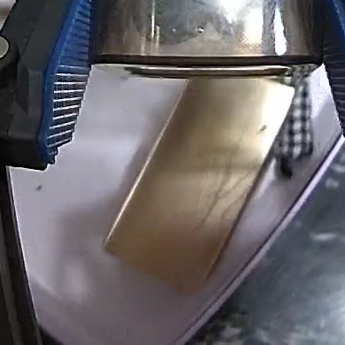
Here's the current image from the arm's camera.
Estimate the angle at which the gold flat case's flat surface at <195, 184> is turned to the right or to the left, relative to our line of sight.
12° to the left.
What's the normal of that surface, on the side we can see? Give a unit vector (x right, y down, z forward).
x=-0.24, y=0.02, z=-0.97
